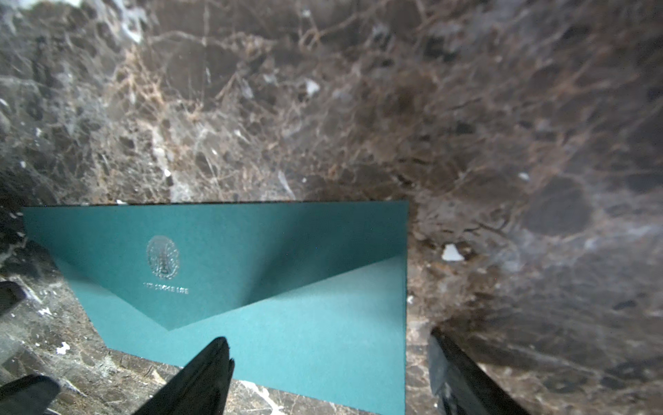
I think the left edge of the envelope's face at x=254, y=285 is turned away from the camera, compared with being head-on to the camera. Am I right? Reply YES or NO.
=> YES
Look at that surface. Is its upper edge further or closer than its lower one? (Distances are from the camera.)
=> closer
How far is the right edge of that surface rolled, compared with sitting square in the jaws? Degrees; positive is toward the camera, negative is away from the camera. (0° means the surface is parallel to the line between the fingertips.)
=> 14
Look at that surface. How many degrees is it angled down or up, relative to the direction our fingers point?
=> up by 2°
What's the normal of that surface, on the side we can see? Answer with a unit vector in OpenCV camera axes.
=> [-0.24, 0.37, -0.89]
